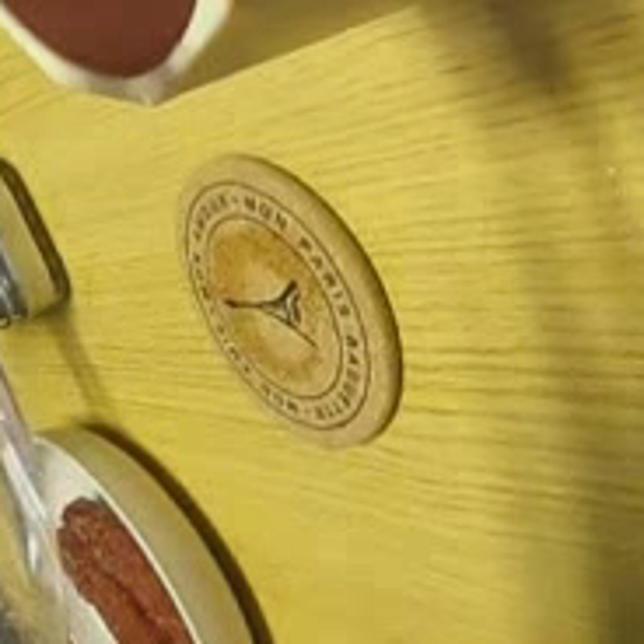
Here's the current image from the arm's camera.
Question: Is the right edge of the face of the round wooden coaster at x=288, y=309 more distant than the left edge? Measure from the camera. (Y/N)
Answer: N

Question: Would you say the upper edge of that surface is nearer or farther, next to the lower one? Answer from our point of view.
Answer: nearer

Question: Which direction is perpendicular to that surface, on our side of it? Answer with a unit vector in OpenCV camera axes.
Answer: (-0.76, 0.41, -0.50)

